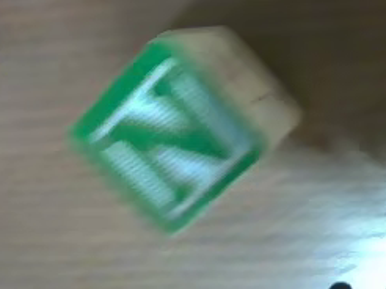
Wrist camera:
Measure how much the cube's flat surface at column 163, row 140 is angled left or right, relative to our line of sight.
Left by 26°.

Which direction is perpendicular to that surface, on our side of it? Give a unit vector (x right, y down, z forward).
[-0.37, 0.27, -0.89]

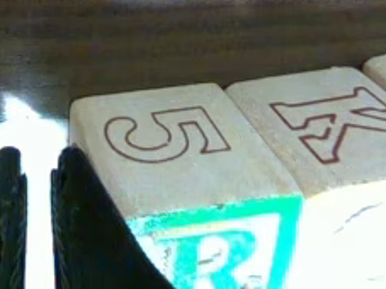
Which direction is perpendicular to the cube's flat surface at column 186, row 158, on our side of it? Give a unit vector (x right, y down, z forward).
[0.12, -0.75, -0.65]

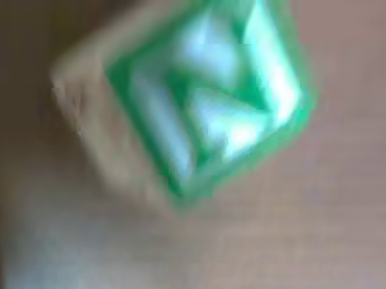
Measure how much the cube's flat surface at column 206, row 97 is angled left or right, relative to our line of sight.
Right by 32°.

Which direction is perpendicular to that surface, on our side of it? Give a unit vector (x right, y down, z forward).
[0.51, 0.12, -0.85]

